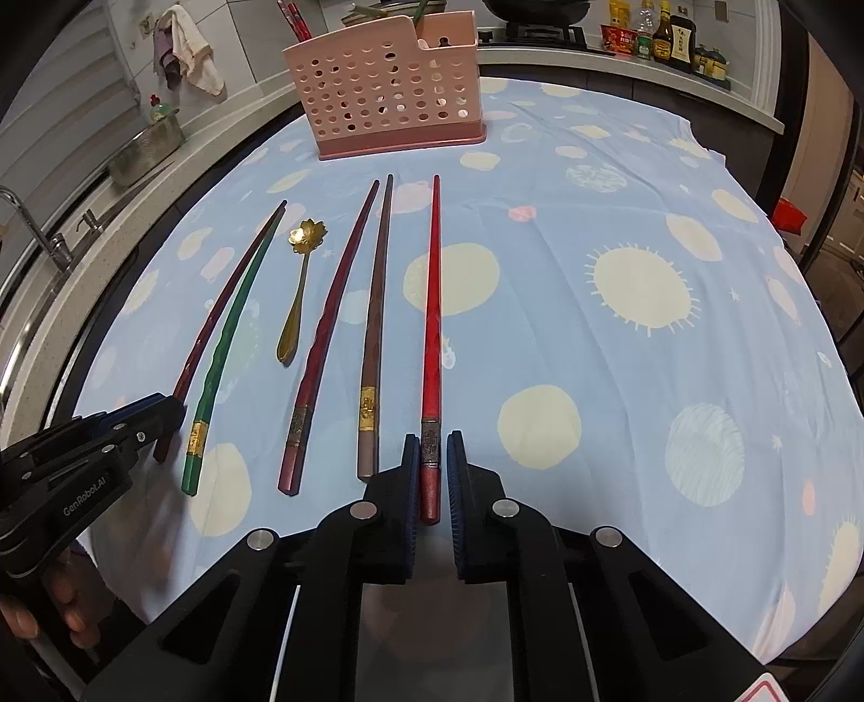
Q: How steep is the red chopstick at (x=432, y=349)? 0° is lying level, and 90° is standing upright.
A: 0 degrees.
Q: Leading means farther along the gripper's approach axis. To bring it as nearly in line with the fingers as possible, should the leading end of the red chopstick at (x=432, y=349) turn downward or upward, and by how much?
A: Turn it 43 degrees down.
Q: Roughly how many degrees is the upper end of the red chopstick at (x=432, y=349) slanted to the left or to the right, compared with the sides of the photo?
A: 1 degree right.
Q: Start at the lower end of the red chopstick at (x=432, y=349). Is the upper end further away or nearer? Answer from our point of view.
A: Further away.
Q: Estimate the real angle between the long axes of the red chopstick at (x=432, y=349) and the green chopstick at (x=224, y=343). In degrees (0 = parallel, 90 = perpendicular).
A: 4 degrees.
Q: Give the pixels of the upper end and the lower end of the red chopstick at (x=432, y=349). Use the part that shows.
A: (x=436, y=175) and (x=428, y=524)
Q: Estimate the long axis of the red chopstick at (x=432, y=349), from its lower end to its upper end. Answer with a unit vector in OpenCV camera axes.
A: [0.02, -0.83, 0.56]
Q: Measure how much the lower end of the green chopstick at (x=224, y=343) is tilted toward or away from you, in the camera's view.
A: 38 degrees toward.
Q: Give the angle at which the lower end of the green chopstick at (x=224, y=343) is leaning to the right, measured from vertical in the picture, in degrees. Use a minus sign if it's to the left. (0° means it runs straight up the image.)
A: -19
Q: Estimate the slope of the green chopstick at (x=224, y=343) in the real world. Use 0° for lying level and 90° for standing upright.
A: 1 degree.
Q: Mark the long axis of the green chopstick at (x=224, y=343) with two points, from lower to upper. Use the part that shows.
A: (x=188, y=495) and (x=287, y=201)
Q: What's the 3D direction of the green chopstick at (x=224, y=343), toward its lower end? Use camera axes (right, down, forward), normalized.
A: [0.05, 0.82, -0.57]
